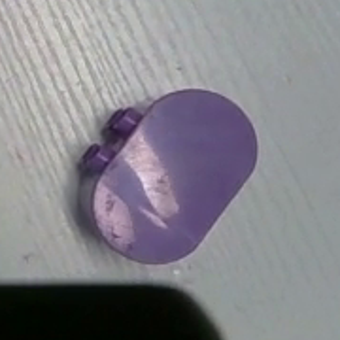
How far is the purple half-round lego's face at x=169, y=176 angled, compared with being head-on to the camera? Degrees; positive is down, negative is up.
3

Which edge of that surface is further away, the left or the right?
the right edge

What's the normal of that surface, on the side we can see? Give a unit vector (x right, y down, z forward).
x=0.24, y=0.05, z=-0.97

